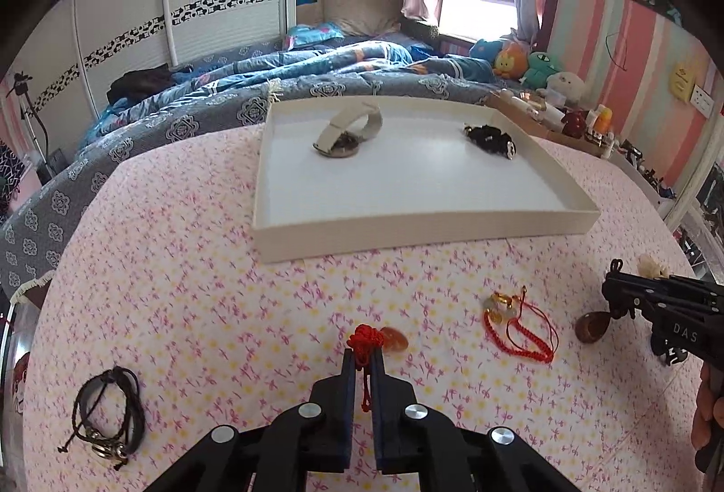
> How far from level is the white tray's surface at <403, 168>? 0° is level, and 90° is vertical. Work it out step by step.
Normal (right, down, forward): [0.06, -0.65, -0.75]
Up: [0.06, -0.66, -0.75]
Result: 1 deg.
